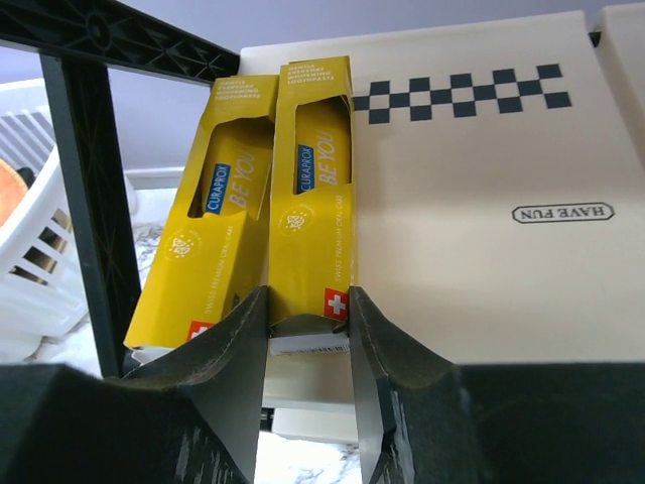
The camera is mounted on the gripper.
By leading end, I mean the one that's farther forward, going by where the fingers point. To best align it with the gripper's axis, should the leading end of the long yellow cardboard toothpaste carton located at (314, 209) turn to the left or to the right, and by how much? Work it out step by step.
Ends: upper (314, 55); lower (313, 355)
Axis, lower to upper (right, down, forward): [-0.01, -0.83, 0.55]
Fingers: [0.00, -0.76, 0.65]
Result: 0 degrees
